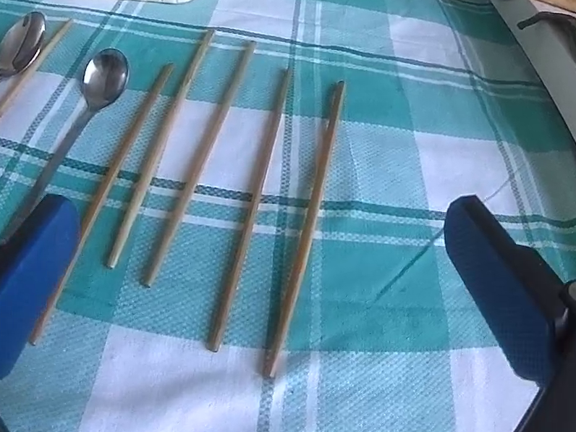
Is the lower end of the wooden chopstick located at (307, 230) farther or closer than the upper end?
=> closer
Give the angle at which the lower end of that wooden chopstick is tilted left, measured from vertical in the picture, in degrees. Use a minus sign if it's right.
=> 14
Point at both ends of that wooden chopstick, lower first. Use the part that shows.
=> (268, 377) and (340, 81)
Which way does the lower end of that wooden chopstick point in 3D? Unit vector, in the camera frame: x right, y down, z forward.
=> x=-0.22, y=0.79, z=-0.58
